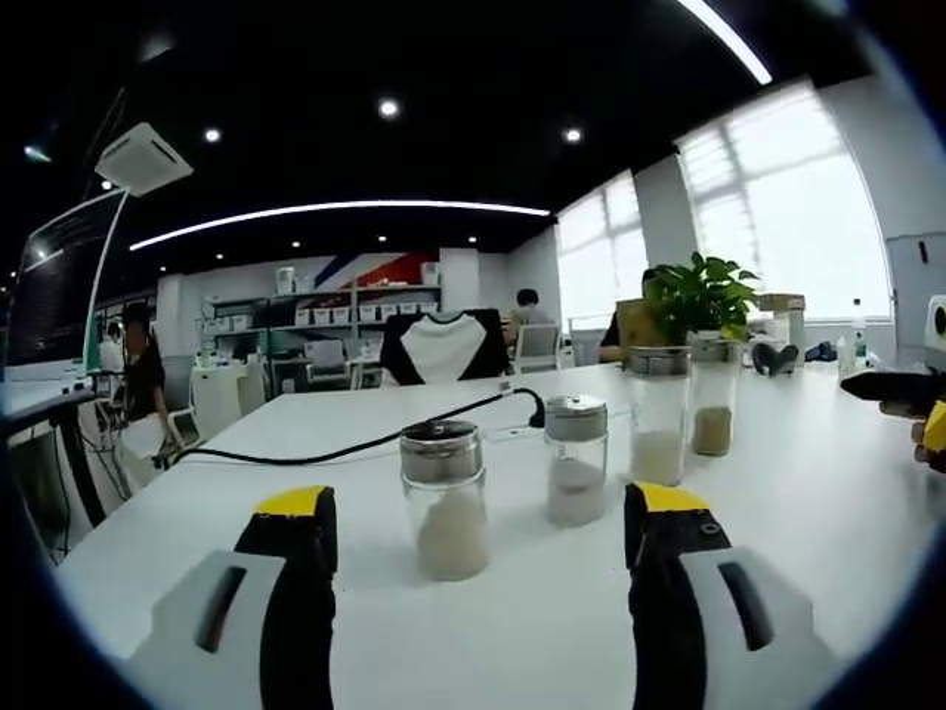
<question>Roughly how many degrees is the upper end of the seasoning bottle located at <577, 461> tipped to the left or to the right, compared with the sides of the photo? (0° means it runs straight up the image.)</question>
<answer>2 degrees right</answer>
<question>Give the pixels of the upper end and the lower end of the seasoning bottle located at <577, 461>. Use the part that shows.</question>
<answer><578, 395> and <573, 526></answer>
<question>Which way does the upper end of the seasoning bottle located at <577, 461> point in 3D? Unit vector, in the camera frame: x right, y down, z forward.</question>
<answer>[-0.03, -1.00, 0.01]</answer>
